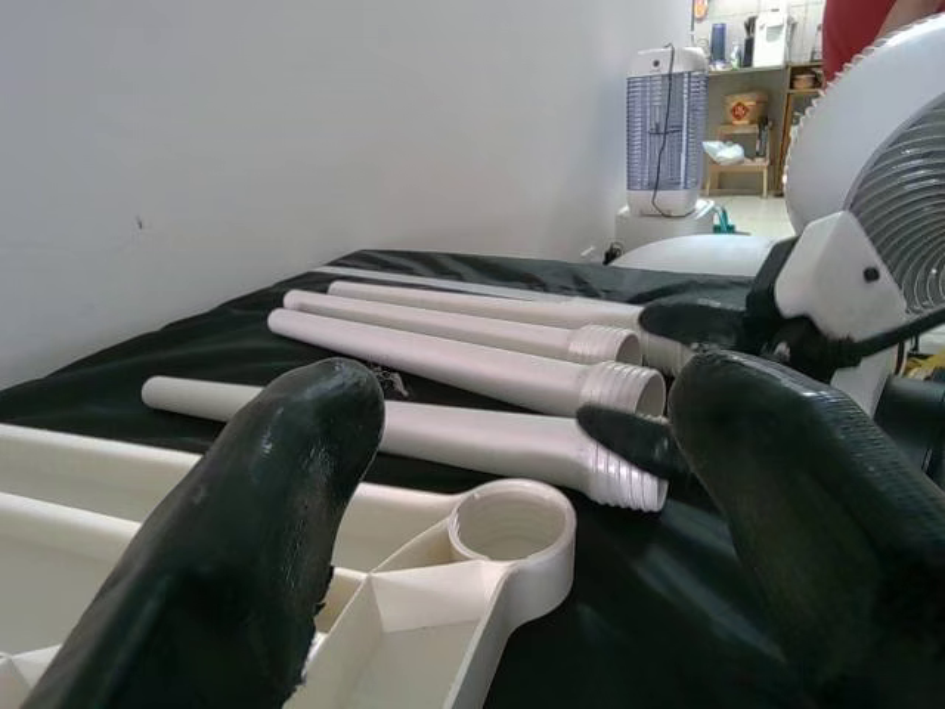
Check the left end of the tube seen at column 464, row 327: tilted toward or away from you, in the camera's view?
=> away from me
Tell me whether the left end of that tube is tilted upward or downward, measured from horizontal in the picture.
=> upward
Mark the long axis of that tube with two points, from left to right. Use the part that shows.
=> column 284, row 298 and column 642, row 356
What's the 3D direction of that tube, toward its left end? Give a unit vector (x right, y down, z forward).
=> (-0.79, -0.15, 0.60)
